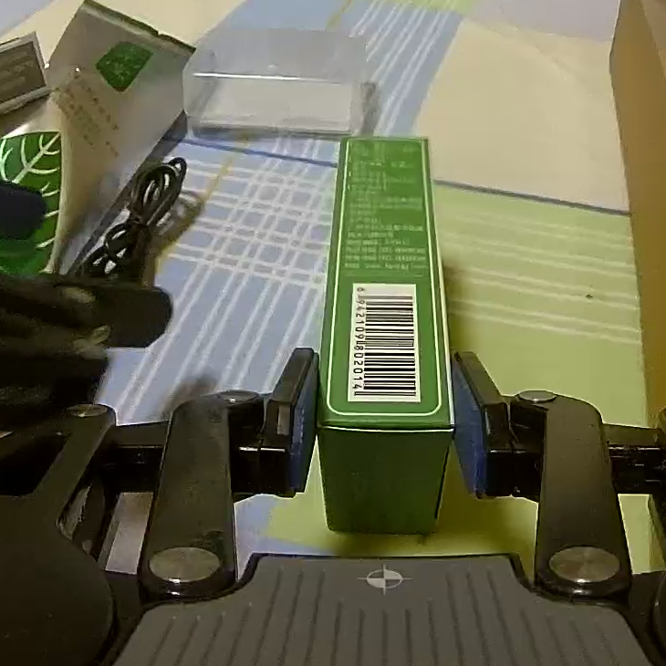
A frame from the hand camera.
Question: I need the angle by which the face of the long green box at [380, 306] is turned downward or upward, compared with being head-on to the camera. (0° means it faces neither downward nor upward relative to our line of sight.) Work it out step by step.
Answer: Normal (right, down, forward): [-0.06, -0.64, -0.76]
Result: upward by 42°

